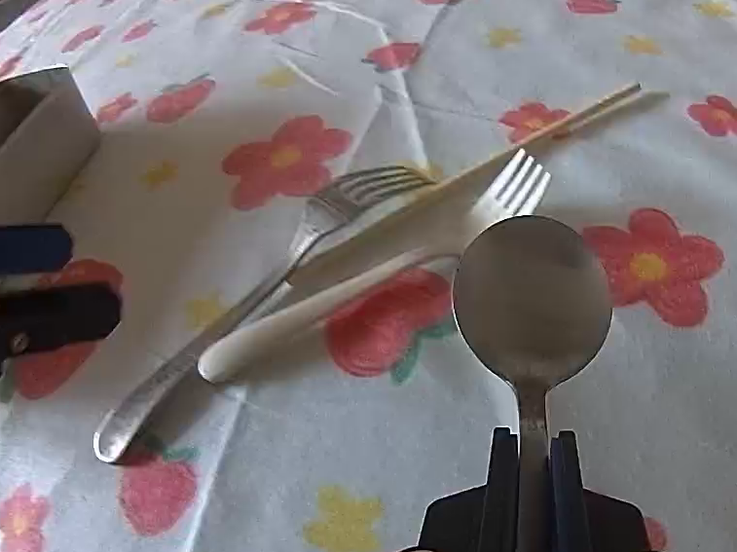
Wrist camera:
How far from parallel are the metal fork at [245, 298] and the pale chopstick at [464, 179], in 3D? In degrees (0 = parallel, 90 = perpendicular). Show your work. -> Ends: right [407, 151]; left [98, 457]
Axis, left to right (right, down, forward): (0.69, -0.67, 0.29)
Other ends: right [642, 87]; left [291, 280]
Other axis, left to right: (0.84, -0.51, 0.16)
Result: 15 degrees
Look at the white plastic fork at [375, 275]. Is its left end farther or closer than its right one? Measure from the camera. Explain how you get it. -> Ends: left [201, 375]; right [554, 181]
Axis, right to left (right, down, forward): (-0.87, 0.47, -0.15)
Result: closer
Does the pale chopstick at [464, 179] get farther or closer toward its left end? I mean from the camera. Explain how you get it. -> Ends: left [291, 280]; right [642, 87]
Axis, right to left (right, down, forward): (-0.84, 0.51, -0.16)
Result: closer
